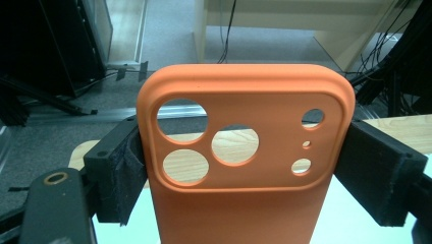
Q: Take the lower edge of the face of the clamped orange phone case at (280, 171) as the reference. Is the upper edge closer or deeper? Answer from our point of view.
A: closer
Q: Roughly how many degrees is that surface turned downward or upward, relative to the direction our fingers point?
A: 10 degrees downward
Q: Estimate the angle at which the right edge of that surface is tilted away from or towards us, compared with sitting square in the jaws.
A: 2 degrees away from us
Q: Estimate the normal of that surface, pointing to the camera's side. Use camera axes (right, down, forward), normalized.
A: [0.03, 0.46, -0.89]
